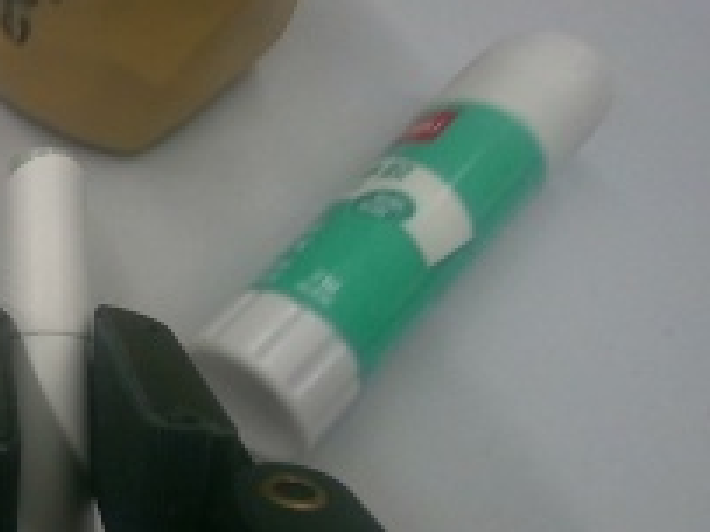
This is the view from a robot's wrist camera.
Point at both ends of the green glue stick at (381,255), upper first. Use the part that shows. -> (579,41) and (224,426)
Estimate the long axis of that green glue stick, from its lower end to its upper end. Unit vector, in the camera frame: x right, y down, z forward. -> (0.51, -0.60, 0.62)
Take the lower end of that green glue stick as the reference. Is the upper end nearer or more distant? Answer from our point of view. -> More distant.
